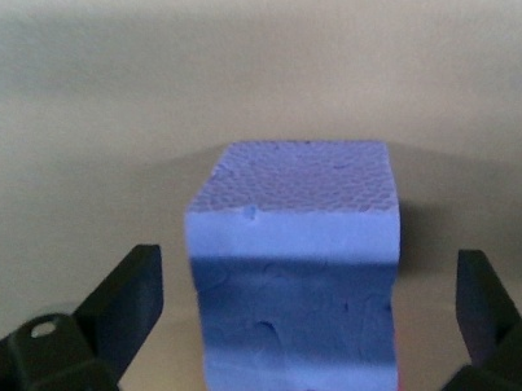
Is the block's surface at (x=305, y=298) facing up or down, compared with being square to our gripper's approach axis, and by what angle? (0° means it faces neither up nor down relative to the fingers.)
Down by 7°.
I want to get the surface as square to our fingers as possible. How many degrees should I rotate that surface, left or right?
Turn it right by 1°.
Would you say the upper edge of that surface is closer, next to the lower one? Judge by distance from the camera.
Yes.
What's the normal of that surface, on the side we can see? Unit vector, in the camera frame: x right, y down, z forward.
(-0.17, 0.40, -0.90)
